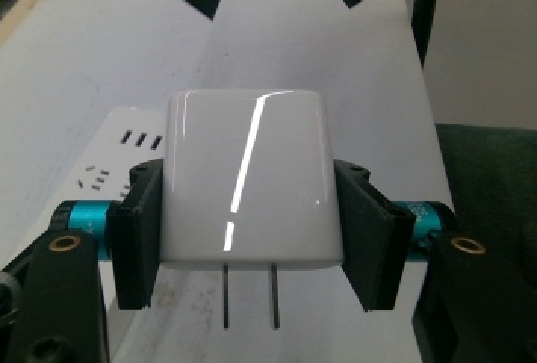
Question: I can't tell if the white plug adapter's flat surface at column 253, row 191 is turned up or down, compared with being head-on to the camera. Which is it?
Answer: up

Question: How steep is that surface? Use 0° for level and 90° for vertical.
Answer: 22°

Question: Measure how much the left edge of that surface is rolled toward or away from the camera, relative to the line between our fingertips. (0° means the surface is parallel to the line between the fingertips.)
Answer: 4° away

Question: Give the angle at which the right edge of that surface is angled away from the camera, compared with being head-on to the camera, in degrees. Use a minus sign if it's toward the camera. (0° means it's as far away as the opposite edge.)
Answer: 2

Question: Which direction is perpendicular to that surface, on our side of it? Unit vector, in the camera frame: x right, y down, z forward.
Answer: (0.09, -0.23, -0.97)

